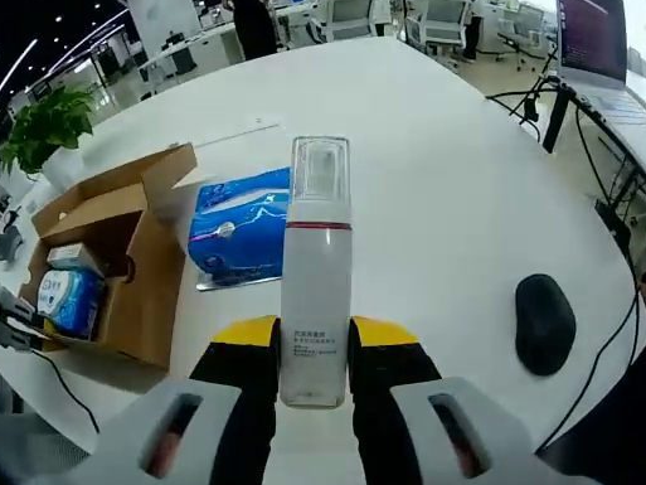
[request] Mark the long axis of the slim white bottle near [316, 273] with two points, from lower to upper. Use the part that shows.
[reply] [309, 407] and [321, 137]
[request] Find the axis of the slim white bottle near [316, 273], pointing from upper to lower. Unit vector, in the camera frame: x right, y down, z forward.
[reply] x=-0.03, y=0.99, z=-0.12
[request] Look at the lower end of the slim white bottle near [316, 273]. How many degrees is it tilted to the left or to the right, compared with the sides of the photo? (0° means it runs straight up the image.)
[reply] 2 degrees to the left
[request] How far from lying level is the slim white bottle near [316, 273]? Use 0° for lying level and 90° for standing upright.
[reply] 27 degrees
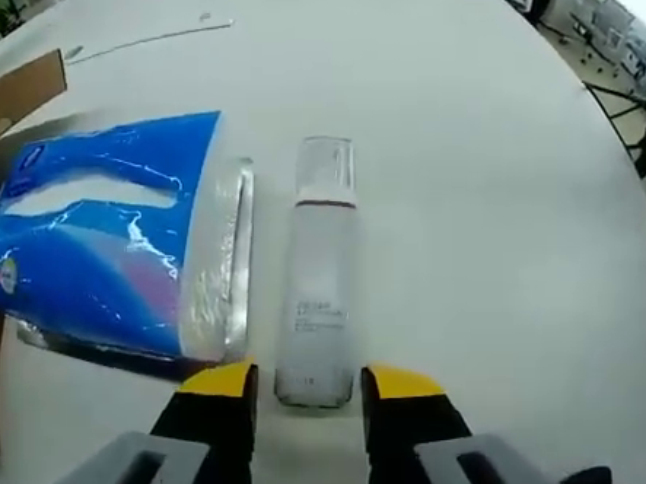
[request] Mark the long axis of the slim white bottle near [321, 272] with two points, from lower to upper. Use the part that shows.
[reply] [311, 406] and [328, 138]
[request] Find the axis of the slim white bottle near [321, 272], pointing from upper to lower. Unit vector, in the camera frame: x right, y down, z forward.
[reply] x=-0.05, y=0.92, z=-0.38
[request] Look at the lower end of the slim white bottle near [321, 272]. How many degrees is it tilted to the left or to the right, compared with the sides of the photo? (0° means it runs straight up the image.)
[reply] 4 degrees to the left
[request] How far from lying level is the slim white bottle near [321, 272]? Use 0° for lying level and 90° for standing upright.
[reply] 2 degrees
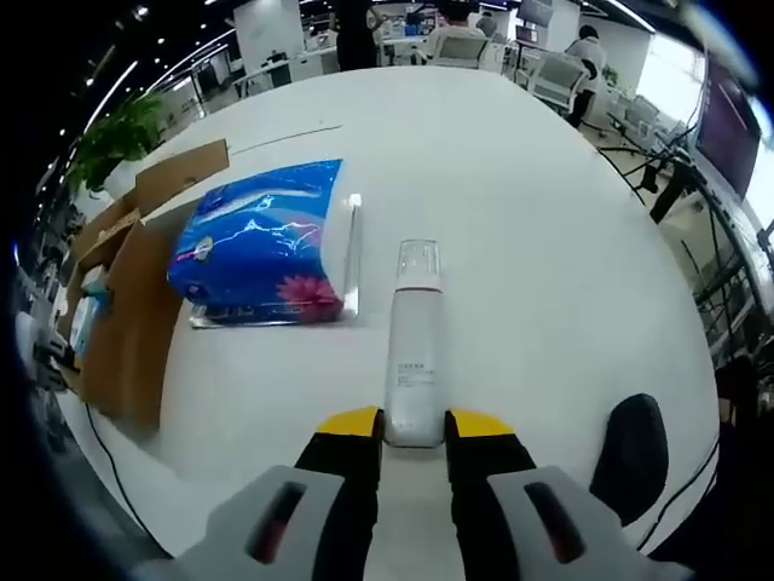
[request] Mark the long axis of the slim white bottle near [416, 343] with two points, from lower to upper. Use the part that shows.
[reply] [411, 446] and [420, 240]
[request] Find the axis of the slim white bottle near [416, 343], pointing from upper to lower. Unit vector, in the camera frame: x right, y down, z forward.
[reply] x=-0.10, y=0.80, z=-0.59
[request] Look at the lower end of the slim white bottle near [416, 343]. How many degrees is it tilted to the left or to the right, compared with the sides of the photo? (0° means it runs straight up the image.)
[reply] 3 degrees to the left
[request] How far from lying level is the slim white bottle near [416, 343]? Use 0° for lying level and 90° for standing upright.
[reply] 6 degrees
